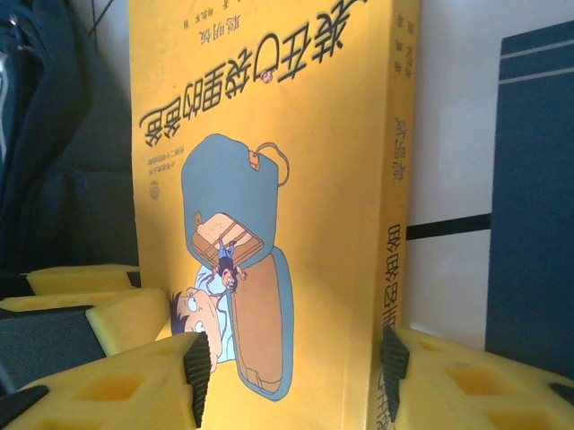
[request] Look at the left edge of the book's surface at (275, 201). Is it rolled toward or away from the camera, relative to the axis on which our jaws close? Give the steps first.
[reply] Normal (right, down, forward): x=-0.67, y=0.02, z=-0.74
Line between the fingertips: x=1.00, y=-0.02, z=-0.01
Result: Away
